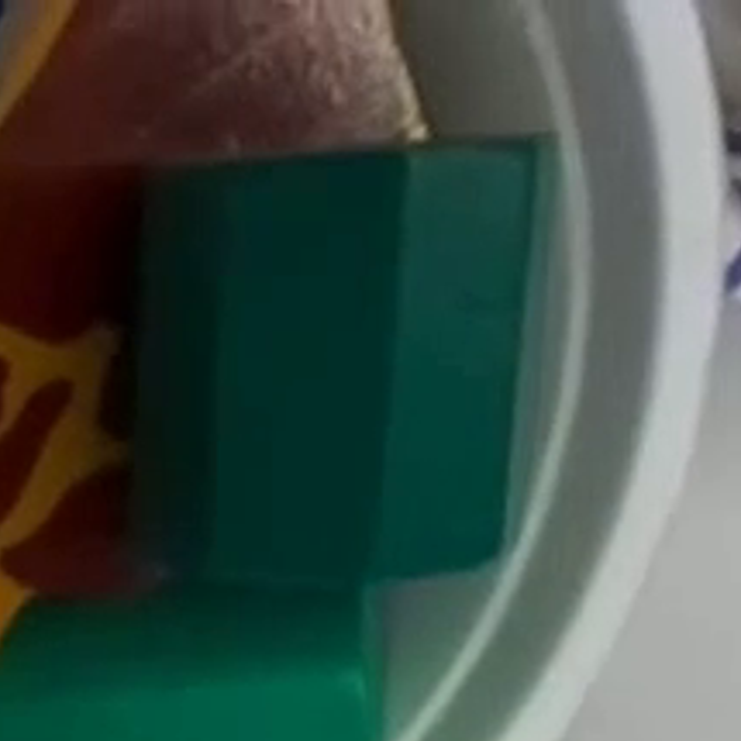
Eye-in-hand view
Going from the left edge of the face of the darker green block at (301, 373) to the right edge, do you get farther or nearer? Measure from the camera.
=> nearer
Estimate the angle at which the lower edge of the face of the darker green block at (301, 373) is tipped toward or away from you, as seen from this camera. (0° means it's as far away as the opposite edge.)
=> 7° away from me
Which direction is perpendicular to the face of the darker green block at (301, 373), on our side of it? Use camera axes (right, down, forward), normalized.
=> x=-0.27, y=0.11, z=-0.96
